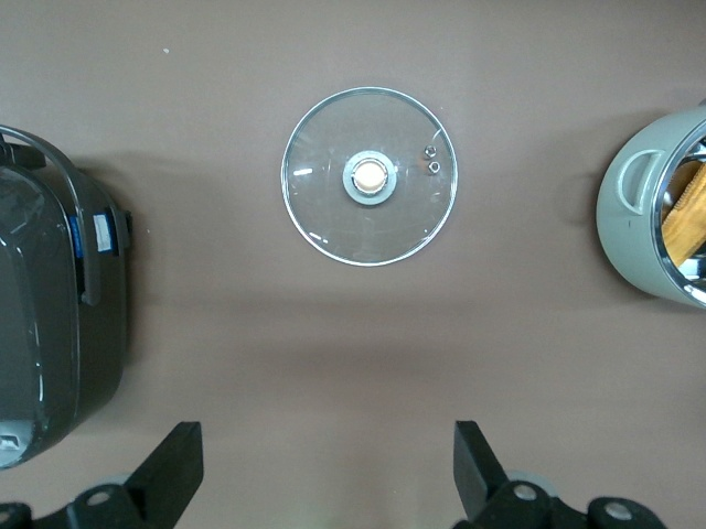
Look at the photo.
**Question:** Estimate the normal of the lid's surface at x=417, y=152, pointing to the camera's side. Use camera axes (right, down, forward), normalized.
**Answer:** x=-0.03, y=0.14, z=-0.99

